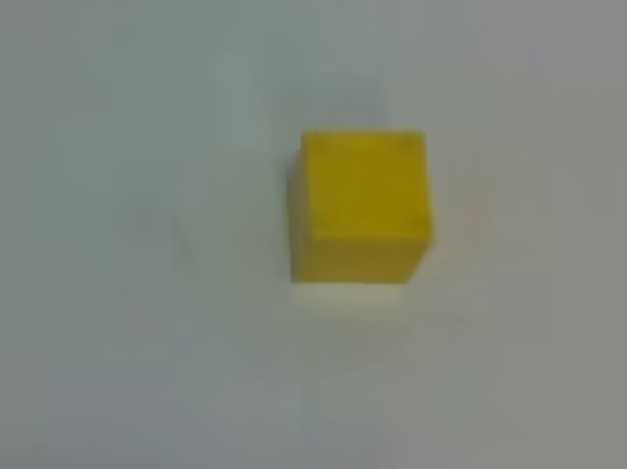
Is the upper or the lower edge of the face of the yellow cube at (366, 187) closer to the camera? Lower
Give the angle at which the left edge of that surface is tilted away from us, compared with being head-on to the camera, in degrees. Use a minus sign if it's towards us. -11
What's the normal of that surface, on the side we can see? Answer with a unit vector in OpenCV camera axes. (0.13, -0.41, -0.90)
